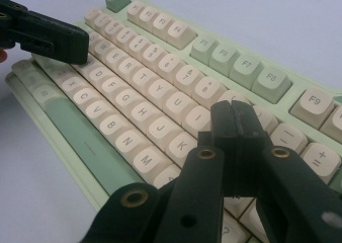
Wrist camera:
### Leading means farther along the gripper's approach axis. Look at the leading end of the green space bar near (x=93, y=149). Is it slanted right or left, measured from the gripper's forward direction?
left

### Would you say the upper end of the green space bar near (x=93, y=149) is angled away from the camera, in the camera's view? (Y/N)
Y

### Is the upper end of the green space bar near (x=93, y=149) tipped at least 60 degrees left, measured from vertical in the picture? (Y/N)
N

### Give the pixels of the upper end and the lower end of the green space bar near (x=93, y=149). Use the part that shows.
(x=53, y=99) and (x=129, y=193)

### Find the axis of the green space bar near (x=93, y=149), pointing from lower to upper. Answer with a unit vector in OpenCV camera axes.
x=-0.62, y=-0.53, z=0.57

